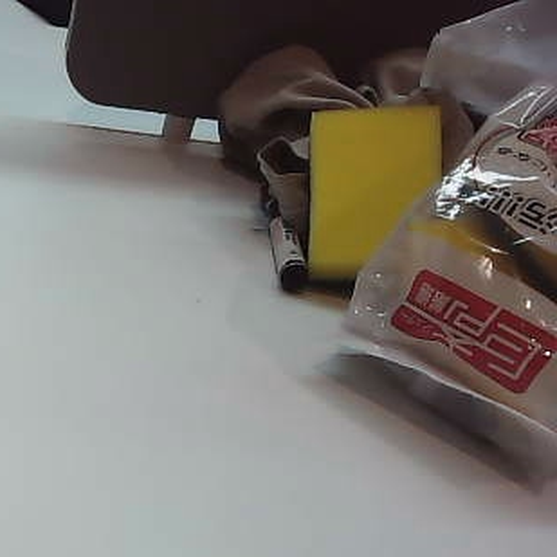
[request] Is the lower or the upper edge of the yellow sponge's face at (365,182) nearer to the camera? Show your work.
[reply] Normal (right, down, forward): [0.04, -0.36, -0.93]
Result: Lower
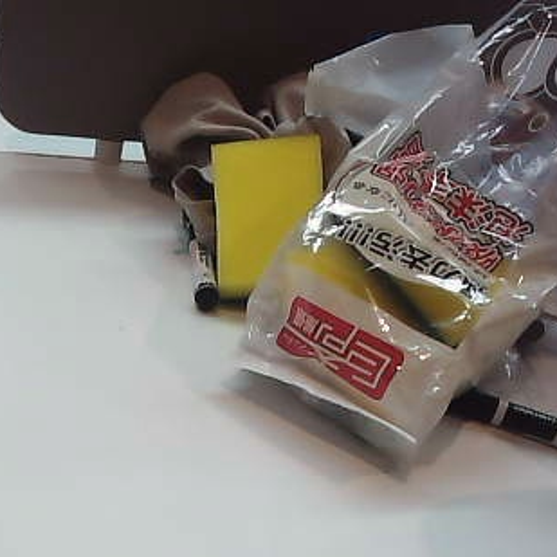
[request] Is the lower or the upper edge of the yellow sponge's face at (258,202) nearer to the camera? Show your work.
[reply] Normal (right, down, forward): [0.03, -0.33, -0.94]
Result: Lower
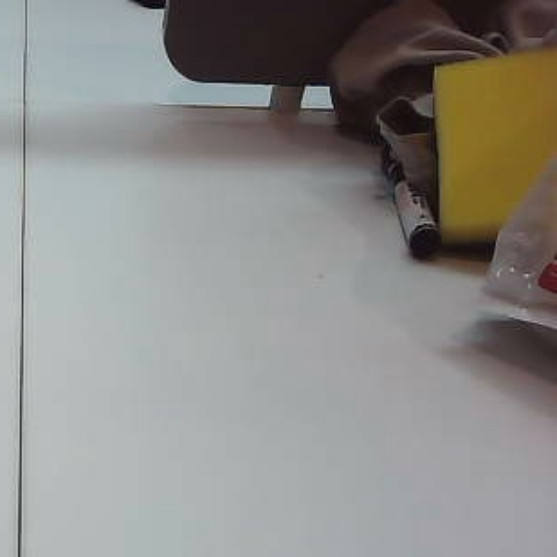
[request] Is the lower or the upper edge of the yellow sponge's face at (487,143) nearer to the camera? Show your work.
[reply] Normal (right, down, forward): [-0.12, -0.34, -0.93]
Result: Lower
